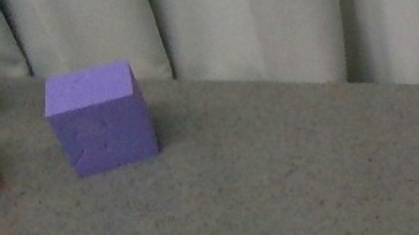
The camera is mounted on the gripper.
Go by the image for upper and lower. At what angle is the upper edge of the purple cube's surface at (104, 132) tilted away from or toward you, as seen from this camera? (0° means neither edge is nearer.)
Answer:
33° toward
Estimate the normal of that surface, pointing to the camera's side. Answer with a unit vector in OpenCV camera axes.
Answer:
x=0.19, y=0.52, z=-0.83
